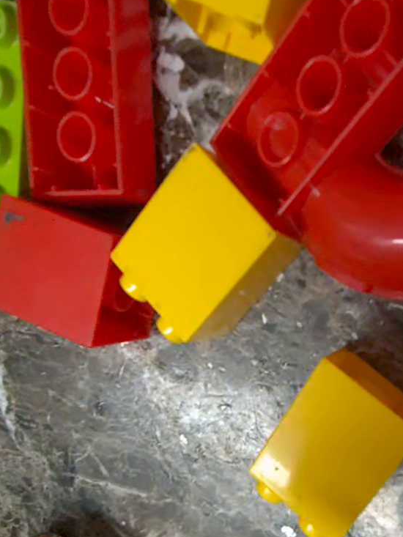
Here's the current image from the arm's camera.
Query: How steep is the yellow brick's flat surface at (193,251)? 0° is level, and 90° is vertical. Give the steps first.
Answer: Normal (right, down, forward): [-0.42, -0.02, -0.91]
Up: [-0.43, -0.03, -0.90]
Result: 1 degree
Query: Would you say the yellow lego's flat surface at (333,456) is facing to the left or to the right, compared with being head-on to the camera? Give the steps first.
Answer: Normal (right, down, forward): [-0.42, -0.05, -0.90]
Result: left
